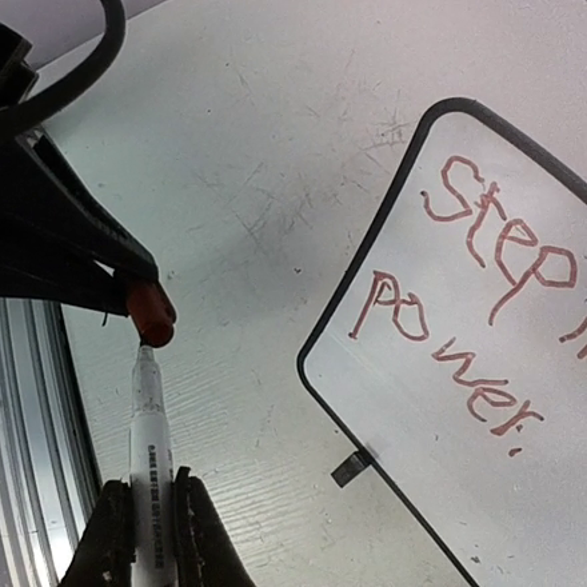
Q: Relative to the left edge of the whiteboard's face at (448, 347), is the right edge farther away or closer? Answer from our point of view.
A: closer
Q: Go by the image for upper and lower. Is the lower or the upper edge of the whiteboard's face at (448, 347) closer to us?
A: the upper edge
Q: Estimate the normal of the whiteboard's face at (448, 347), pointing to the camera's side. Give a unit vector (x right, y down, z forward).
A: x=-0.67, y=0.38, z=-0.64
